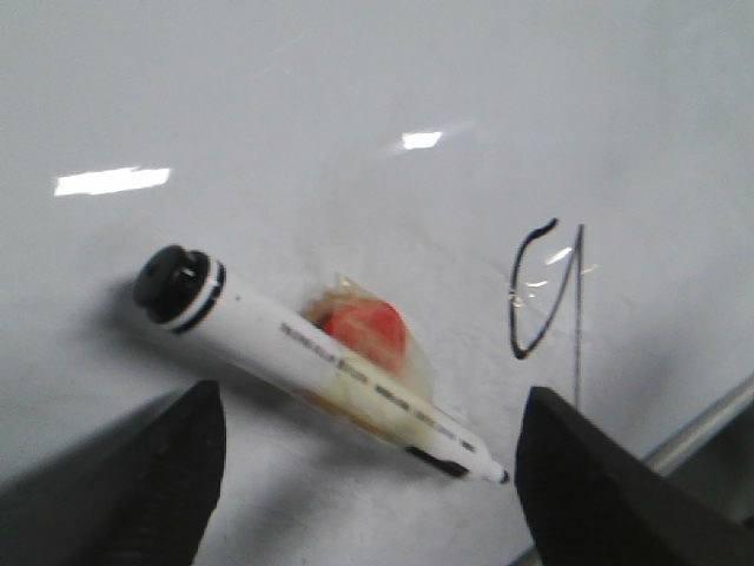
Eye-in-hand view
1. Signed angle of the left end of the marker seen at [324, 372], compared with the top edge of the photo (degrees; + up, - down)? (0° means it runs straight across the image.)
30
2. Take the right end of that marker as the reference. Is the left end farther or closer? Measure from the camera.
closer
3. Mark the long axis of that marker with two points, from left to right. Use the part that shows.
[143, 267] and [507, 480]
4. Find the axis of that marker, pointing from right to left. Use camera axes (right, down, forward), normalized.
x=-0.58, y=-0.47, z=-0.66
